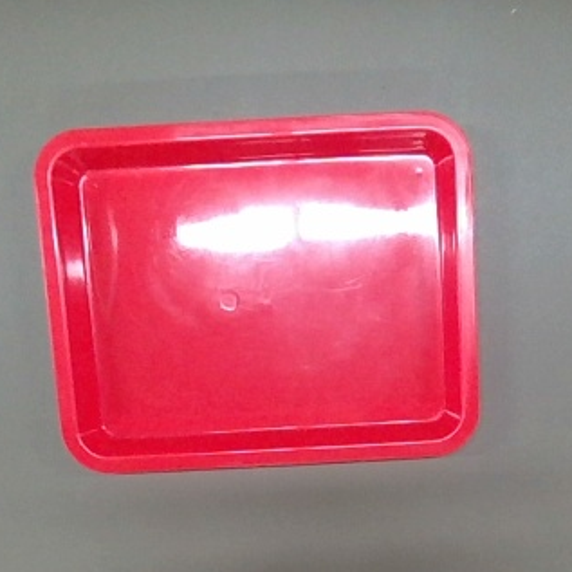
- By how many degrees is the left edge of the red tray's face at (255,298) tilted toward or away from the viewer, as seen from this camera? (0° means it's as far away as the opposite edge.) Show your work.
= Normal (right, down, forward): x=-0.08, y=-0.05, z=-1.00
Result: away from the viewer by 7°
